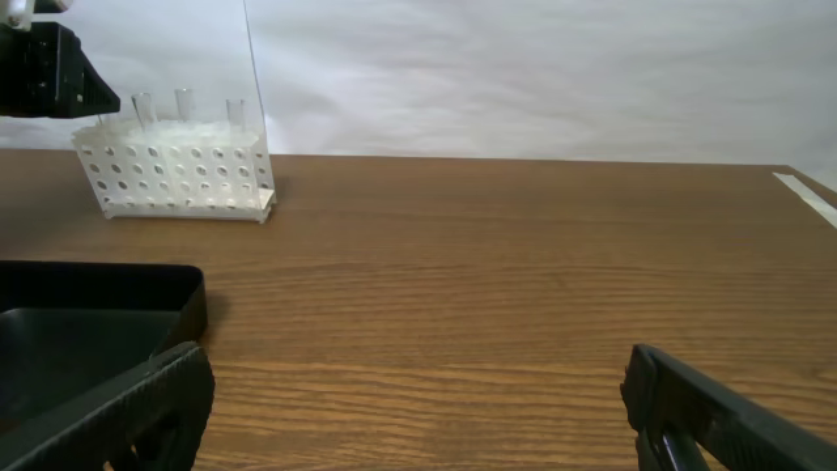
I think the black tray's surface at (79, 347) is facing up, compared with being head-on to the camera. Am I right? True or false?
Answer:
True
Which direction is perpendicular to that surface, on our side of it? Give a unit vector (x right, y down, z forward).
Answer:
[0.03, -0.83, -0.56]
